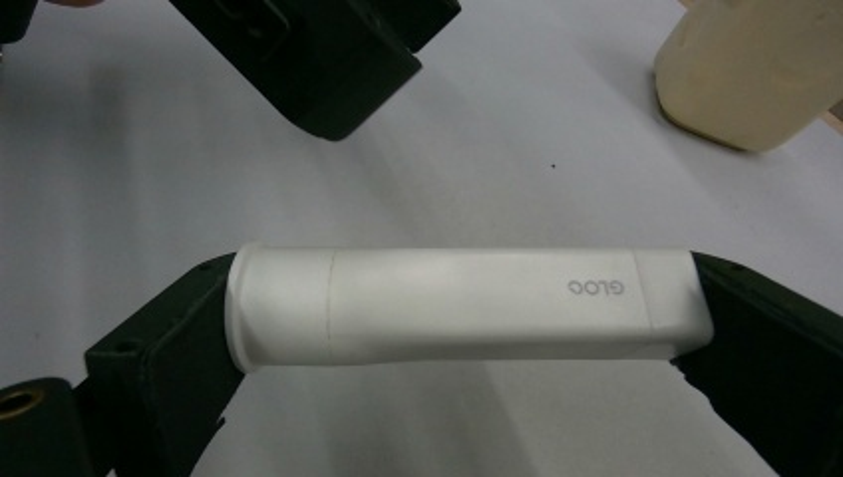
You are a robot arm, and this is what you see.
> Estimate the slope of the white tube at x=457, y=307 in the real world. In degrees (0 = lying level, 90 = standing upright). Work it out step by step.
Ends: right x=708, y=302; left x=226, y=311
Axis, left to right (right, down, forward): [1.00, -0.01, 0.01]
Up: [0.24, -0.57, -0.78]
Result: 14°
